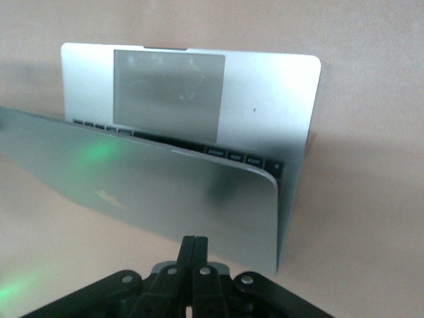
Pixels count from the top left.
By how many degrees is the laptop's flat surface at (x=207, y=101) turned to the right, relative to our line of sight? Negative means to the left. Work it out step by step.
Normal (right, down, forward): x=-0.41, y=0.19, z=-0.89
Result: -25

